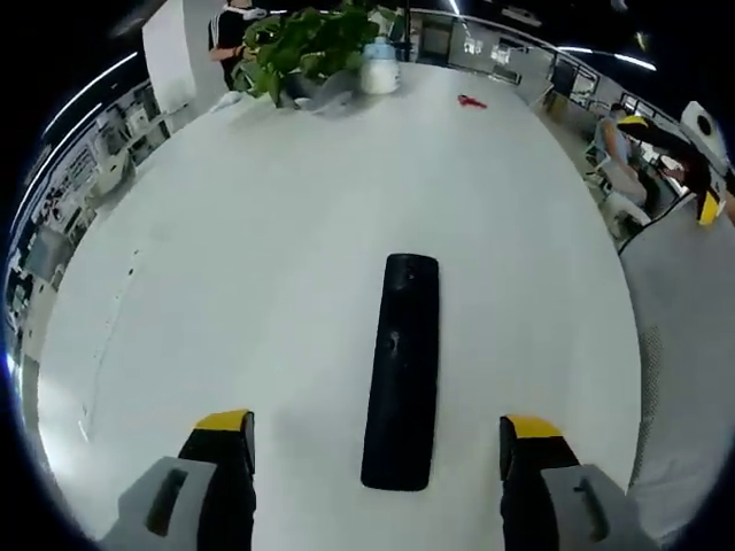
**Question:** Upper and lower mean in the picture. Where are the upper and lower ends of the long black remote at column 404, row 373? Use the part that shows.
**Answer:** column 414, row 254 and column 390, row 490

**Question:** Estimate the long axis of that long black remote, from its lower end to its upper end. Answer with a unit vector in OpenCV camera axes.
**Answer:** (0.15, -0.84, 0.52)

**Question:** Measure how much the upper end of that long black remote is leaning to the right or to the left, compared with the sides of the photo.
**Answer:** to the right by 6°

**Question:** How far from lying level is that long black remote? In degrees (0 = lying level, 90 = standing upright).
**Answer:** 1°

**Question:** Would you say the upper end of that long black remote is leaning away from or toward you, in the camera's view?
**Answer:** away from me

